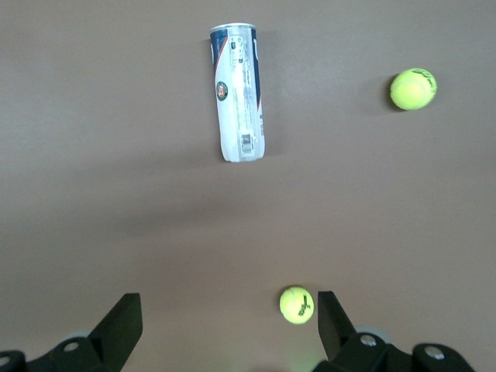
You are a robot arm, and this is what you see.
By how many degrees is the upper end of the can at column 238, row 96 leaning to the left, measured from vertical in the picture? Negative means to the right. 4
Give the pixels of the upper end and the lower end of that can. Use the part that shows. column 232, row 23 and column 243, row 161
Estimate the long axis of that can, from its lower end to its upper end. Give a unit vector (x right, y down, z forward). (-0.07, -0.96, -0.28)
